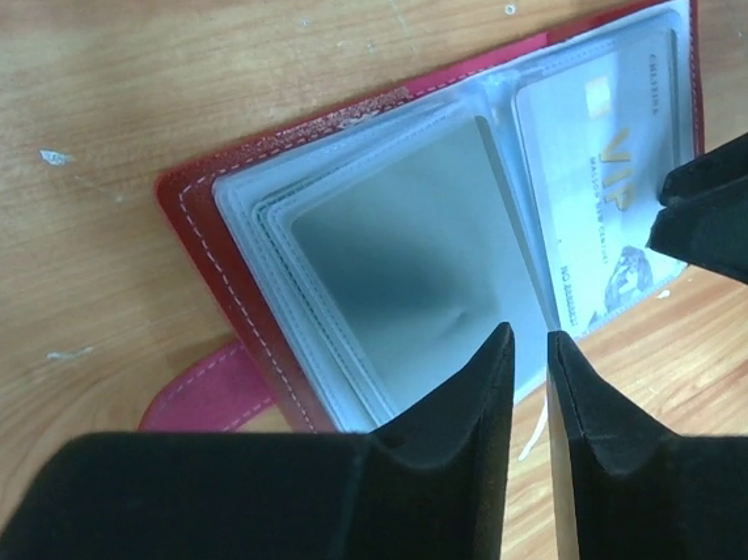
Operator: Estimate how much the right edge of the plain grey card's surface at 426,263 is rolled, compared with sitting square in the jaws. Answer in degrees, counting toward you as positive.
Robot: -39
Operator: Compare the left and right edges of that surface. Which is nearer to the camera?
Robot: The left edge.
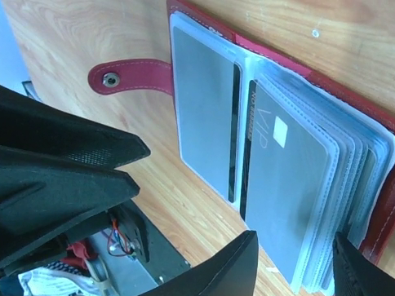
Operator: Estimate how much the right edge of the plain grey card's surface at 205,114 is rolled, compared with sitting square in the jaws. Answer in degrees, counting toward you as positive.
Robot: 44
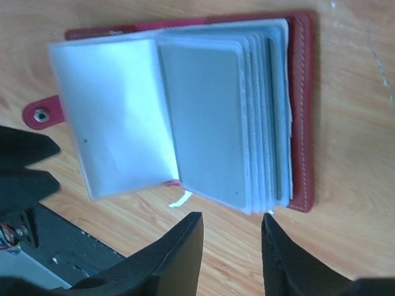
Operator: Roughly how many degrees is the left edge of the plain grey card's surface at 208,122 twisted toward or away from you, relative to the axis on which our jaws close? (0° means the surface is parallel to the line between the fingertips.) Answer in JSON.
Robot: {"direction": "away", "degrees": 36}
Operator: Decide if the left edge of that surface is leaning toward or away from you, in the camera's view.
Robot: Away.
